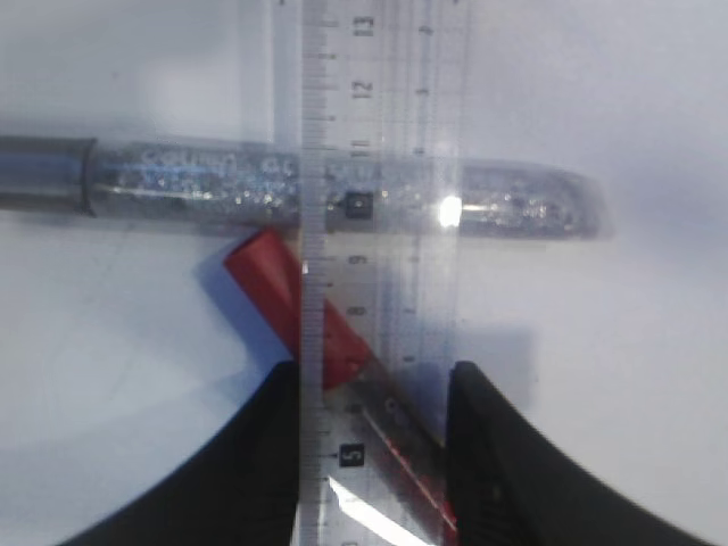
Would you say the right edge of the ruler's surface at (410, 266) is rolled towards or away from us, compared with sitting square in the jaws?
Away from us.
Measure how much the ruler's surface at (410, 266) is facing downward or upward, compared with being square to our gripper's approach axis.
Upward by 13°.
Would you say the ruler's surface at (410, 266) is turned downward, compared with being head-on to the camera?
Yes.
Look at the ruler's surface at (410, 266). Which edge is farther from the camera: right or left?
The right edge.
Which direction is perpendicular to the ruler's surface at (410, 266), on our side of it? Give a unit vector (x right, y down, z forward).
[0.22, 0.17, -0.96]
